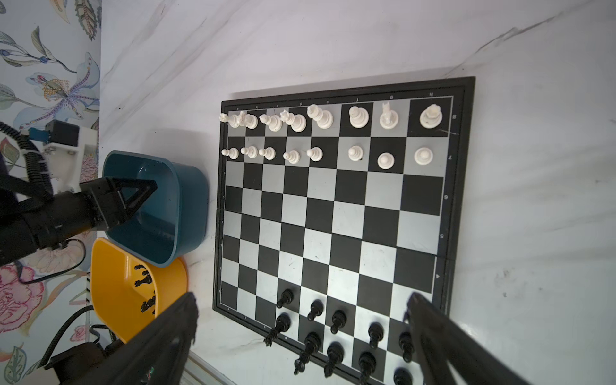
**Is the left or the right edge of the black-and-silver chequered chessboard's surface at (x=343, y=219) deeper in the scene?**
left

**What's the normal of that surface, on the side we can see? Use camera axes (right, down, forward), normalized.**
(-0.43, 0.06, -0.90)

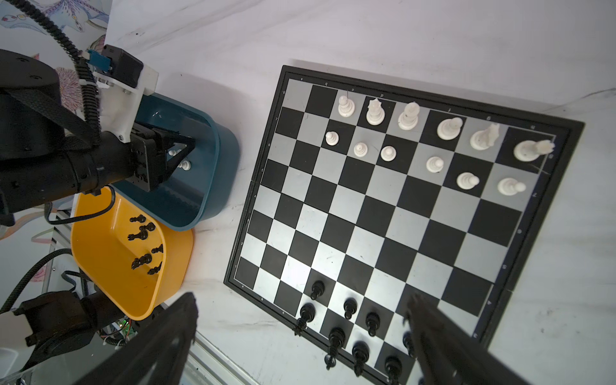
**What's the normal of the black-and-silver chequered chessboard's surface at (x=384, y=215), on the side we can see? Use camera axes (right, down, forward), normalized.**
(-0.33, 0.04, -0.94)

